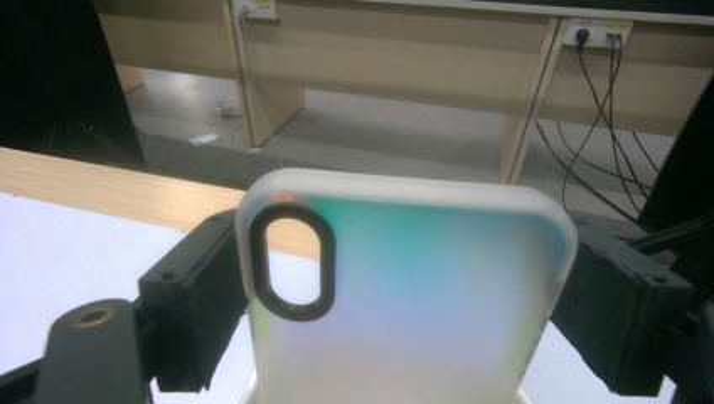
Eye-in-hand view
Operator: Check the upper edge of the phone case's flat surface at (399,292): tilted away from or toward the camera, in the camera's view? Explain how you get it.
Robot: Normal (right, down, forward): x=-0.05, y=0.45, z=-0.89
Result: toward
